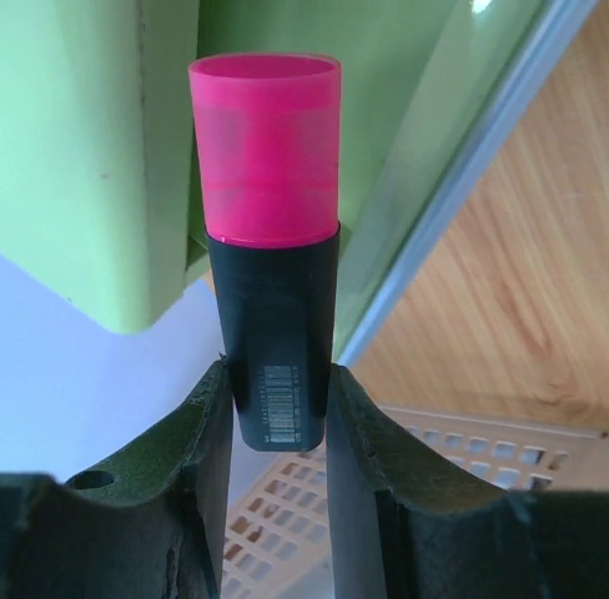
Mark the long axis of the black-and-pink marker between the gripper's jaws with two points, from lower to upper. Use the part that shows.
(286, 450) and (264, 53)
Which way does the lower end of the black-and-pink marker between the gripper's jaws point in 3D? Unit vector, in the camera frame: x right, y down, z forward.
[0.01, 0.78, 0.63]
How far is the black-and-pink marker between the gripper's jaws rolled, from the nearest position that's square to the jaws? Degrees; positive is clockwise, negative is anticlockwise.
-3
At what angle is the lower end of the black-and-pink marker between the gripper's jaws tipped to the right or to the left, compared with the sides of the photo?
Right by 3°
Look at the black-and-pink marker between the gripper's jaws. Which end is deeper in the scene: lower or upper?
Lower
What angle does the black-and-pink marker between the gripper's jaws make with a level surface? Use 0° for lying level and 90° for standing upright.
7°
